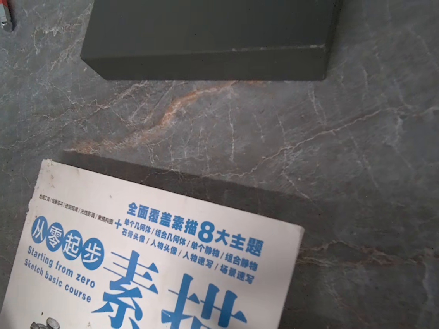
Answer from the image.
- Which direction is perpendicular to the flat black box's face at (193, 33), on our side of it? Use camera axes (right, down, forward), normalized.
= [-0.32, -0.32, -0.89]
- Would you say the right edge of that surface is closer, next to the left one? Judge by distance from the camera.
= yes
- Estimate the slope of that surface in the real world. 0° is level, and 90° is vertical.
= 1 degree
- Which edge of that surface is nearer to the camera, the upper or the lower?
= lower
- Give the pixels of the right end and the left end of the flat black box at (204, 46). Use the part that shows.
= (333, 46) and (78, 46)
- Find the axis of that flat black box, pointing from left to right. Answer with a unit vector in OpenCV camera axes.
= [0.91, 0.17, -0.37]
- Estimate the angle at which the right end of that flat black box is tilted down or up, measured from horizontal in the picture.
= 0 degrees
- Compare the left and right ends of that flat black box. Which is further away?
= left
